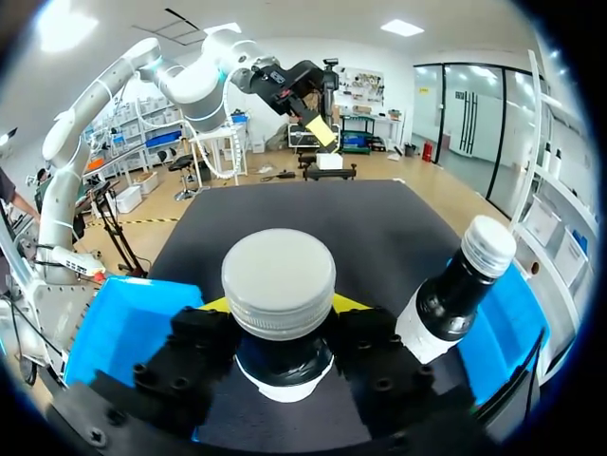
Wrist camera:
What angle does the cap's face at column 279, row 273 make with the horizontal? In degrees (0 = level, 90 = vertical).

13°

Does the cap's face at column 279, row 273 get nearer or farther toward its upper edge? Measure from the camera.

Farther

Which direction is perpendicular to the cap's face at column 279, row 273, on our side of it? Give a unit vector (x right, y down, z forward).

(0.06, -0.66, -0.75)

